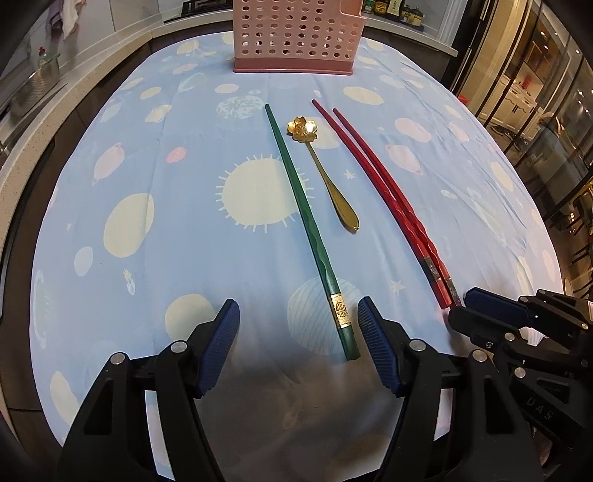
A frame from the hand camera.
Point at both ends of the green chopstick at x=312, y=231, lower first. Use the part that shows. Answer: x=354, y=359 and x=266, y=104
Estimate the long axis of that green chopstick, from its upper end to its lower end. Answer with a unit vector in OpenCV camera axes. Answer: x=0.27, y=0.87, z=-0.41
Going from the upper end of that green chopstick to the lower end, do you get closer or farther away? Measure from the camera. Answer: closer
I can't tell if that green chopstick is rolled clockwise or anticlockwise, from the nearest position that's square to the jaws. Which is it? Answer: anticlockwise
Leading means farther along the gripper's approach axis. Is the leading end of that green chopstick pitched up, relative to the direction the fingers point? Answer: yes
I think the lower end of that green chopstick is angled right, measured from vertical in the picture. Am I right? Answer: yes
